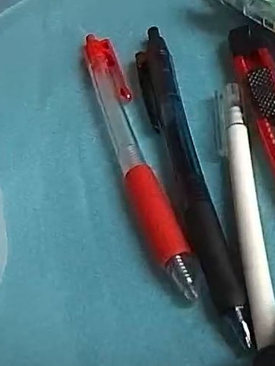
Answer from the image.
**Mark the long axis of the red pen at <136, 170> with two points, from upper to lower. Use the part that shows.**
<94, 32> and <193, 302>

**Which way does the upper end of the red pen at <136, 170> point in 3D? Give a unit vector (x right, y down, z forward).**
(-0.29, -0.72, 0.64)

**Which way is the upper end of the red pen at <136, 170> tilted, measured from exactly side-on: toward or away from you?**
away

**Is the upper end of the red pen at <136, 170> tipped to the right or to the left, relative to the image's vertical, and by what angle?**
left by 20 degrees

